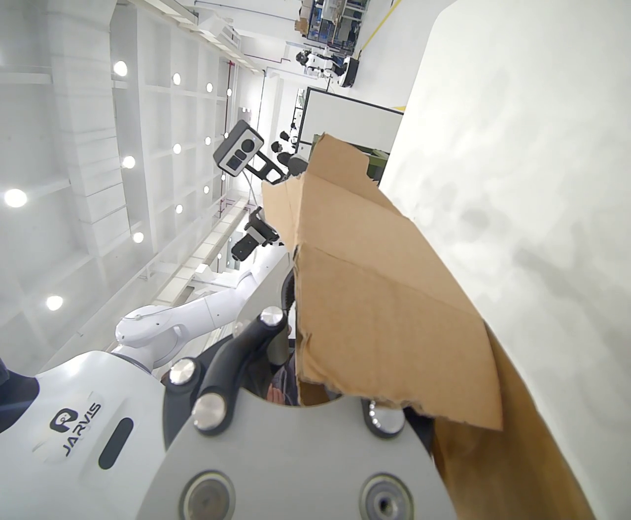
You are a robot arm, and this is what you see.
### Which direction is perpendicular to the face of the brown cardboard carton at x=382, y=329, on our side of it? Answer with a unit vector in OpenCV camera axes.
(0.36, -0.58, -0.73)

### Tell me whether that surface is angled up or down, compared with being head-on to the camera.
up

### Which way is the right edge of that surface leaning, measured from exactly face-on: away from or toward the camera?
away

